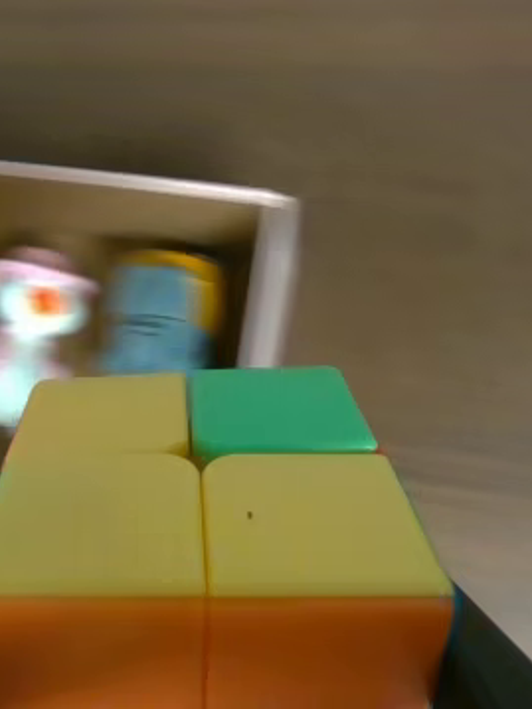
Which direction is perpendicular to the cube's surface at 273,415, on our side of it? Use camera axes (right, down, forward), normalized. [0.06, -0.87, -0.48]
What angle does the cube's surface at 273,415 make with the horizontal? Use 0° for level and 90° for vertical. 51°
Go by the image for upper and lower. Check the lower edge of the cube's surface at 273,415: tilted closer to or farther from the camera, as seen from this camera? closer
